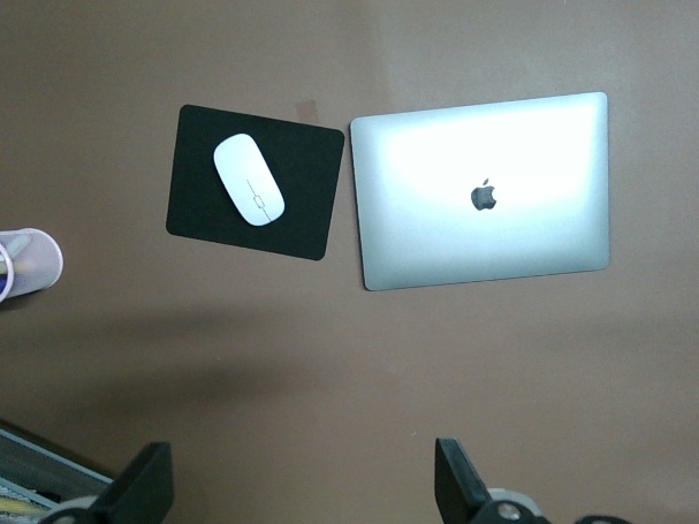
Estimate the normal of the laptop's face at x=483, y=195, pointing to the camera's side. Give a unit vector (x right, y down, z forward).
x=-0.01, y=0.11, z=-0.99
